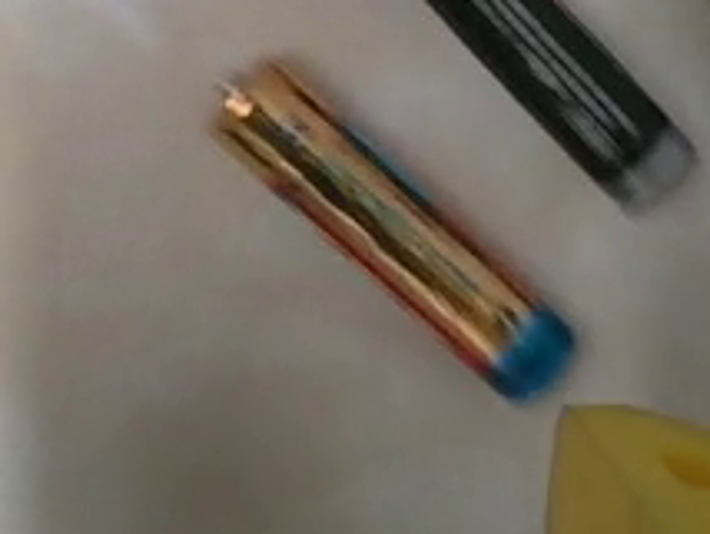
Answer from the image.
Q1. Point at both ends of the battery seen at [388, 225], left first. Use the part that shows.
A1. [229, 78] and [557, 382]

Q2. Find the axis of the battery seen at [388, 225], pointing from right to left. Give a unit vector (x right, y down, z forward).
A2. [-0.72, -0.65, -0.24]

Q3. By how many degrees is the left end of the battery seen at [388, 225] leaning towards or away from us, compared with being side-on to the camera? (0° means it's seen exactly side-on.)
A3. 14° towards.

